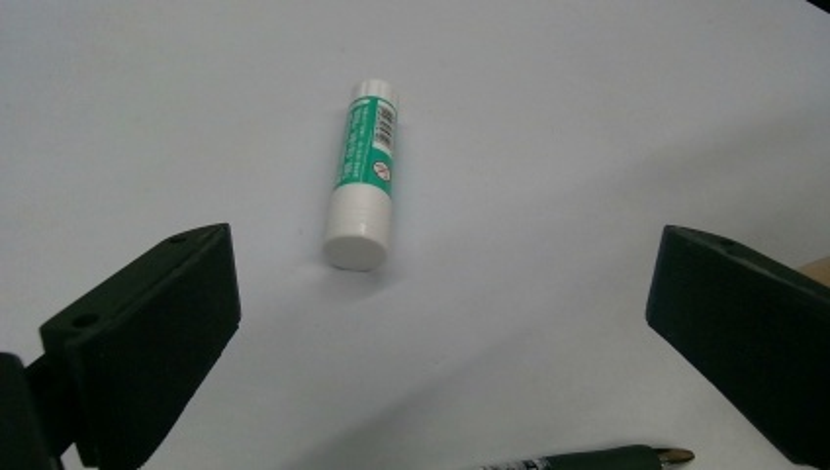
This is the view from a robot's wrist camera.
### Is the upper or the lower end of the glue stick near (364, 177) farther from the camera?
the upper end

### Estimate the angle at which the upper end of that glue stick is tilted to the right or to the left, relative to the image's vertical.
8° to the right

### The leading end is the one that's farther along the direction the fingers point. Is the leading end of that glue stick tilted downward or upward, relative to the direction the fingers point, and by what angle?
39° upward

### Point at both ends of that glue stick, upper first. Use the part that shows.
(378, 80) and (351, 269)

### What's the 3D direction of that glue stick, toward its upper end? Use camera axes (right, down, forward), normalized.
x=0.04, y=-0.83, z=0.55

